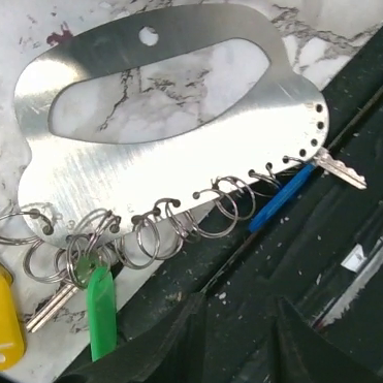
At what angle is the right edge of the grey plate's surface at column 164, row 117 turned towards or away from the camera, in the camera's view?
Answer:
Away from the camera by 10°
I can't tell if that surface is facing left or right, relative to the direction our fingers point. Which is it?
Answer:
Right
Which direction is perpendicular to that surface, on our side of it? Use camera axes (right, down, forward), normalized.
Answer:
[0.24, 0.07, -0.97]
